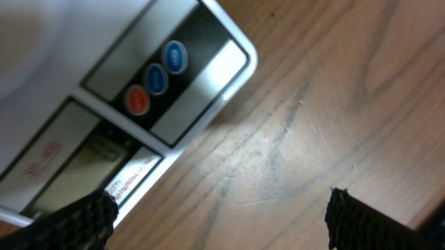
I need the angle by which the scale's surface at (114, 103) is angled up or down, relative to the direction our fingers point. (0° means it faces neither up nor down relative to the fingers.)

up by 6°

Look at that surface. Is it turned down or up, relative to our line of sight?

down

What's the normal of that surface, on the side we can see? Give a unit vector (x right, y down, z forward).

x=0.31, y=0.33, z=-0.89

